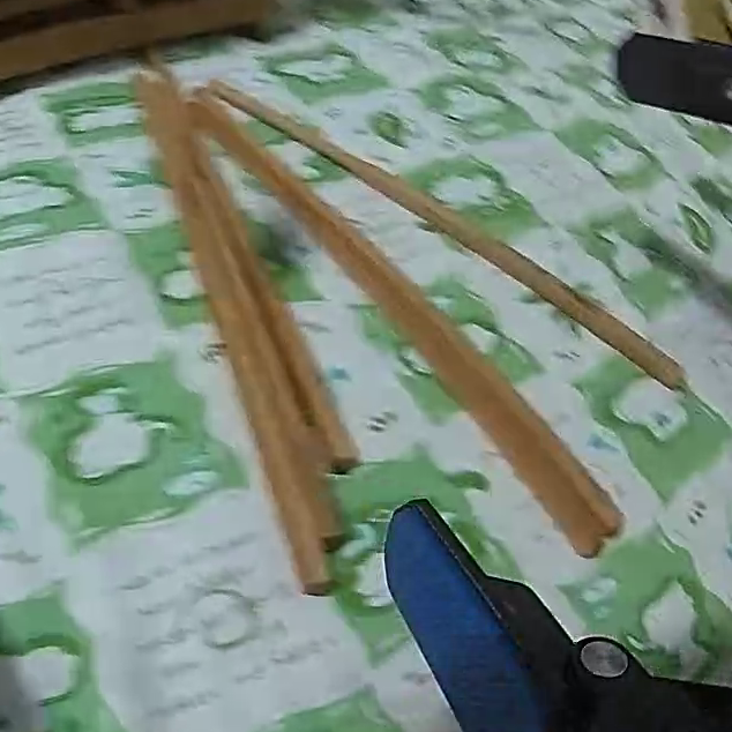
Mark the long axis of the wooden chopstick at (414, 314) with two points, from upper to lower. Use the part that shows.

(195, 104) and (609, 542)

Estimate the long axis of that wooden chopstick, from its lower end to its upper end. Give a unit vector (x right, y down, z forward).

x=-0.60, y=-0.69, z=0.40

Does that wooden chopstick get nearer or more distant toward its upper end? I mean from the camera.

More distant.

